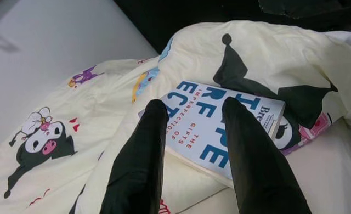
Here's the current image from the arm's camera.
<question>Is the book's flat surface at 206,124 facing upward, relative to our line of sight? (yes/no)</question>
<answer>yes</answer>
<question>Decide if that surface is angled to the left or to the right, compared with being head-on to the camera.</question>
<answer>to the left</answer>
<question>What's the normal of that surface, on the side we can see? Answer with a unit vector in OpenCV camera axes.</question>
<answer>x=-0.34, y=-0.62, z=-0.71</answer>
